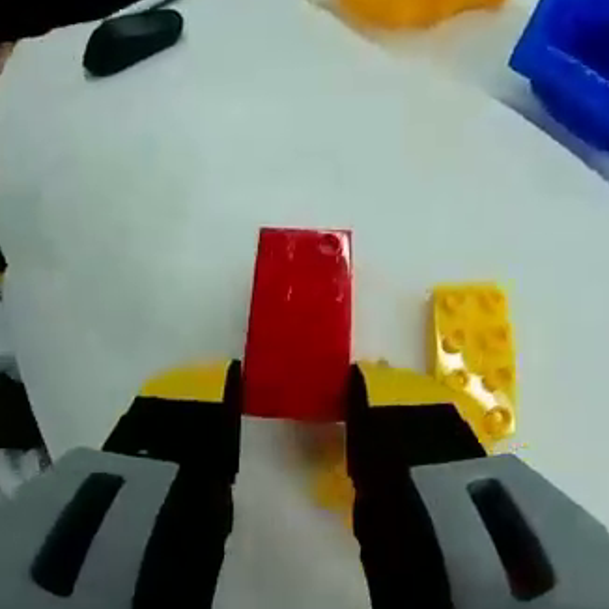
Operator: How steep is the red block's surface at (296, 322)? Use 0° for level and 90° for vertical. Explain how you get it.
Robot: Normal (right, down, forward): [-0.07, -0.29, -0.96]
Up: [-0.10, -0.36, -0.93]
Result: 5 deg
